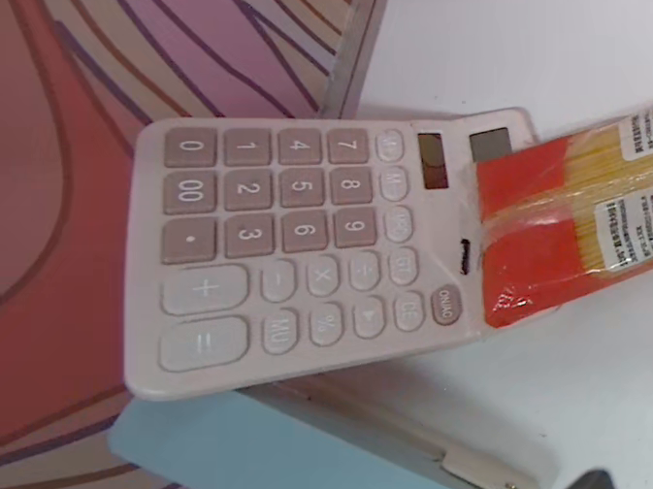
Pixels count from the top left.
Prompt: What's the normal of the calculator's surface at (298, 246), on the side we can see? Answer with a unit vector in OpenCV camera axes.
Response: (0.06, -0.46, -0.88)

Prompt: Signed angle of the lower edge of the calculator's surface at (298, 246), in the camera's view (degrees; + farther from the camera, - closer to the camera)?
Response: -28

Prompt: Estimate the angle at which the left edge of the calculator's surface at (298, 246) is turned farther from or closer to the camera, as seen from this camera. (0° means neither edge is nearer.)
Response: Closer by 2 degrees

